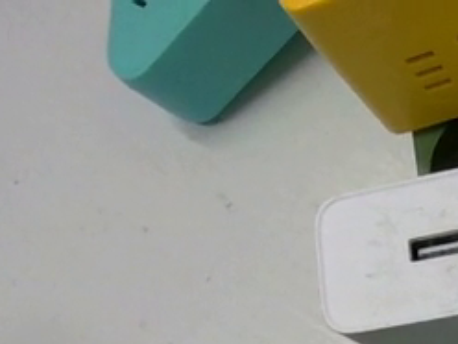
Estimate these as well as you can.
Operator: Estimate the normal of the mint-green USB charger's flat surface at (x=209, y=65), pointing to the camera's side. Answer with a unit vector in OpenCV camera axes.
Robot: [0.24, 0.64, -0.73]
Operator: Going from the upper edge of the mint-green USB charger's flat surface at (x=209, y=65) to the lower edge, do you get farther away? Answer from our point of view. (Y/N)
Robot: Y
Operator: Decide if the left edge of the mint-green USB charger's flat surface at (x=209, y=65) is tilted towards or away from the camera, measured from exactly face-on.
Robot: Towards.
